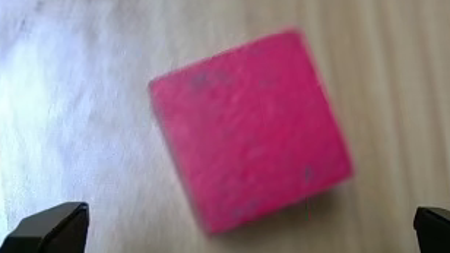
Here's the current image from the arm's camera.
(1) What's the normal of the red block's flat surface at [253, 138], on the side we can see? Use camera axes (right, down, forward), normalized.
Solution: x=0.08, y=-0.21, z=-0.97
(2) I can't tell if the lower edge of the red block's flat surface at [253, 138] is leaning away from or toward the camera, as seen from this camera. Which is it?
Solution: Toward.
